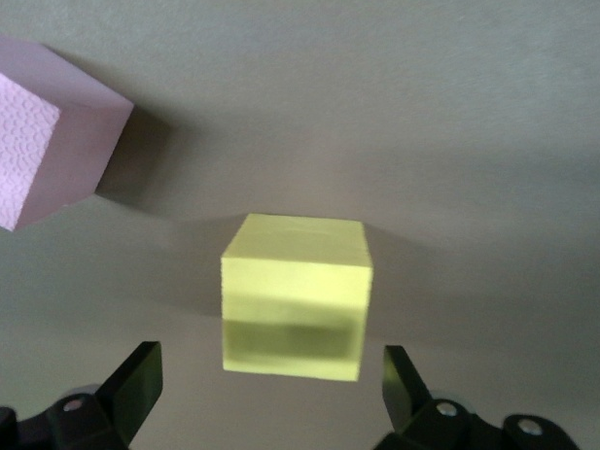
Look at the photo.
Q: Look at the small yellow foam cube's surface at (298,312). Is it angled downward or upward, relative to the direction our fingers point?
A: downward
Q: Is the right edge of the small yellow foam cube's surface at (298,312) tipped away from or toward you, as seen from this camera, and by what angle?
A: toward me by 4 degrees
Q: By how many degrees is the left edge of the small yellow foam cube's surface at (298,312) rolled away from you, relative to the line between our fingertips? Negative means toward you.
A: 4
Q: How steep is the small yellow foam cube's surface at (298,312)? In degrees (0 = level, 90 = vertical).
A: 1 degree
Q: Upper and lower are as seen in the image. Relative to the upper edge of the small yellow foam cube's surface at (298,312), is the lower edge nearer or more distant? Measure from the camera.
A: more distant
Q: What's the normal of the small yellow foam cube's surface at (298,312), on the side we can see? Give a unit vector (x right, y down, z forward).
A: (-0.06, 0.32, -0.95)
